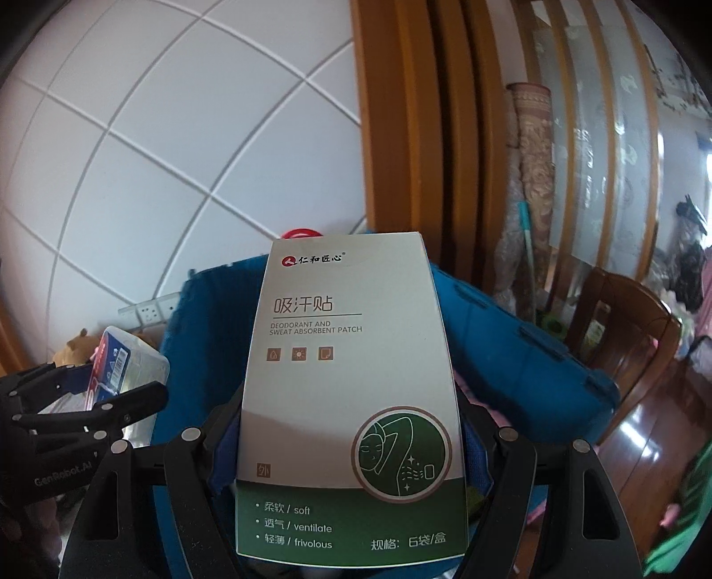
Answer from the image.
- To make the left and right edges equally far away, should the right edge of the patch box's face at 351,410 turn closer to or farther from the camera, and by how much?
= turn it 2 degrees farther from the camera
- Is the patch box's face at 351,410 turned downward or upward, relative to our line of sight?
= up
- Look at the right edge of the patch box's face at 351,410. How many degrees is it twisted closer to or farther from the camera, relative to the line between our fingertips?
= 2 degrees closer
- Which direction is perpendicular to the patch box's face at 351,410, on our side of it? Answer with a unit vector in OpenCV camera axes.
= x=-0.02, y=-0.57, z=-0.82
